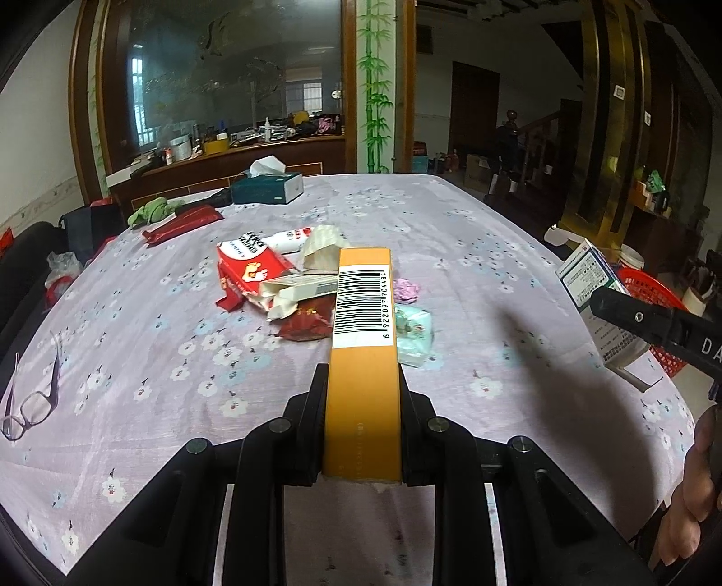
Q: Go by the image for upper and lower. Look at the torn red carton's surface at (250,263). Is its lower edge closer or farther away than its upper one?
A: Closer
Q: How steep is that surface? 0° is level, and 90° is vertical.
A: 35°
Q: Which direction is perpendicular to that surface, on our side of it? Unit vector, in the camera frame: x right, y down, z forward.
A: (0.40, -0.42, -0.81)
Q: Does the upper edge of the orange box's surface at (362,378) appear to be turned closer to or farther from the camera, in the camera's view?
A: Farther
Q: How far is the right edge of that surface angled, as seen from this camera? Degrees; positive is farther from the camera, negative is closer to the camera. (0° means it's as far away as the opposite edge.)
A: -7
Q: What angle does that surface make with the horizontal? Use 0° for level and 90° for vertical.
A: 14°
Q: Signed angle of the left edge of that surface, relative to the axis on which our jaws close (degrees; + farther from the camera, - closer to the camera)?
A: 8
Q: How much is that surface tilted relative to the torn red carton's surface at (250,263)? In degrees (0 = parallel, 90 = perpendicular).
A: 33°
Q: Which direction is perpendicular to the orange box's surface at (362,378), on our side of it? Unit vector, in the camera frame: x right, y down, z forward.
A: (-0.12, -0.64, -0.76)
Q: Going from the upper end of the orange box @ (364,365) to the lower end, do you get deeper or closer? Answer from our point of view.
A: Closer
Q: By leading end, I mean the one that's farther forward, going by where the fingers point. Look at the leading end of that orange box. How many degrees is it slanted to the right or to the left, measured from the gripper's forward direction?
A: 2° right
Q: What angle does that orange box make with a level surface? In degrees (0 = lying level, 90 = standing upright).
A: 13°
